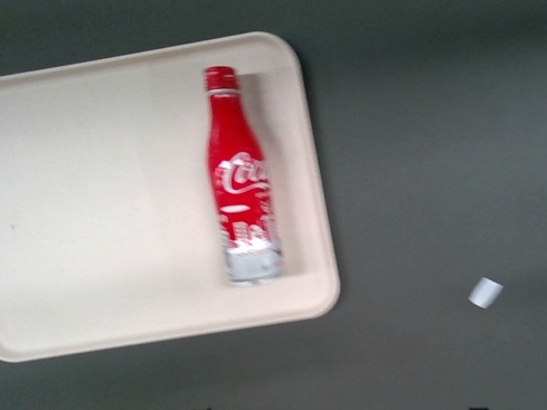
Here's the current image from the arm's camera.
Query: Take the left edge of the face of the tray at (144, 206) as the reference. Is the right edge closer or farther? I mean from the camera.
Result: Closer
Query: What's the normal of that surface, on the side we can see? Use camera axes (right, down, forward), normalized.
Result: [-0.19, 0.10, -0.98]
